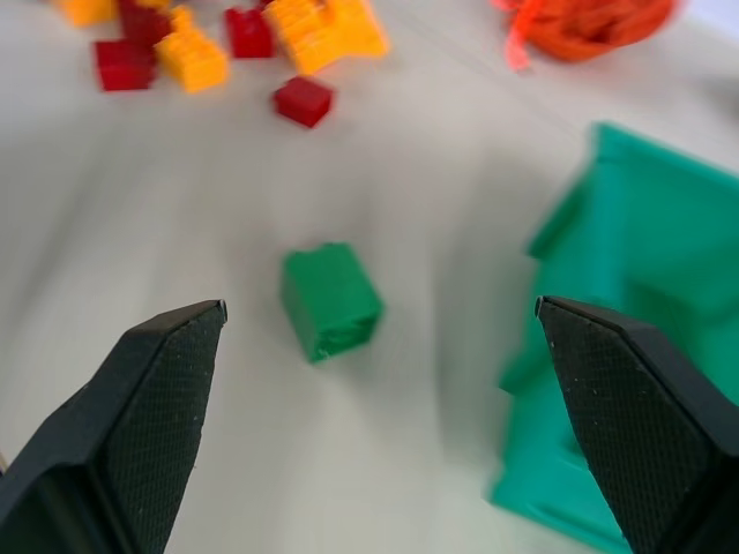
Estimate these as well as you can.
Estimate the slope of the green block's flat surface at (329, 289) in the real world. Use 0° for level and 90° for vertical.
3 degrees
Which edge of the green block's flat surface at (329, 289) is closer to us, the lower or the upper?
Lower
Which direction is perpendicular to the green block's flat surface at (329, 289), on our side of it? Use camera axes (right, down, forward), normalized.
(0.17, -0.54, -0.83)
